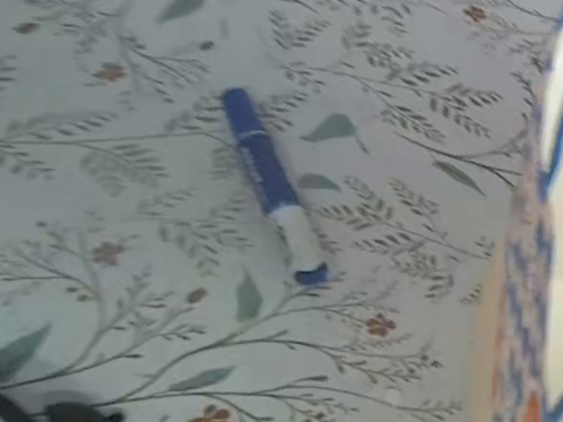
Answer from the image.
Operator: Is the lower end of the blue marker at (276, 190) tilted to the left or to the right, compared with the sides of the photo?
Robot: right
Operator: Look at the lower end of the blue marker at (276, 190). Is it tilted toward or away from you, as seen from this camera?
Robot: toward
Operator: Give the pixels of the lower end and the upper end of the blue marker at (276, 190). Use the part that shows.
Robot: (321, 285) and (228, 90)
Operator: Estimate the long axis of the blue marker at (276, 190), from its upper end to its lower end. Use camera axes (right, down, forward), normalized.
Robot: [0.33, 0.79, -0.51]
